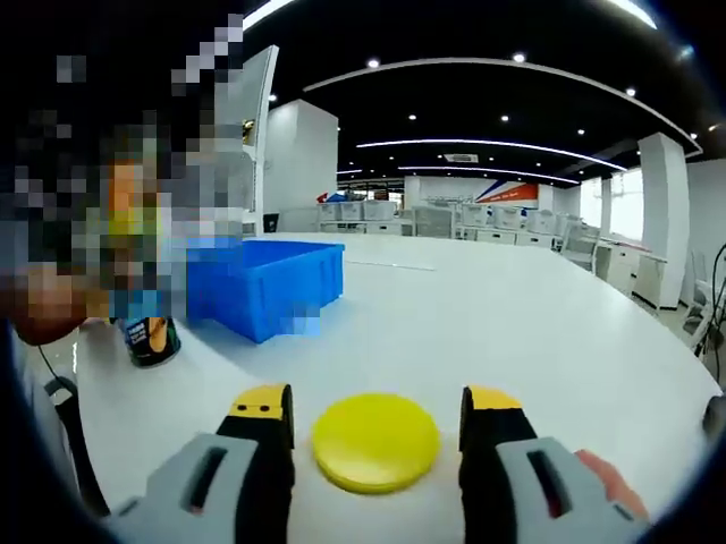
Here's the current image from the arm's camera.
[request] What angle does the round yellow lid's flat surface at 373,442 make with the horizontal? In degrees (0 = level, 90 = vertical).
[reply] 2°.
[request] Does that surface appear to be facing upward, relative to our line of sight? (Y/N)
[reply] Y
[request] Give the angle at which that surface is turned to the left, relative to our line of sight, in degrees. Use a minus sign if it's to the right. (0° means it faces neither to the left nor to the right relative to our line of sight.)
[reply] 2
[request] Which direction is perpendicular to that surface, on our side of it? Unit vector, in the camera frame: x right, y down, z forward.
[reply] x=-0.05, y=-0.96, z=-0.27
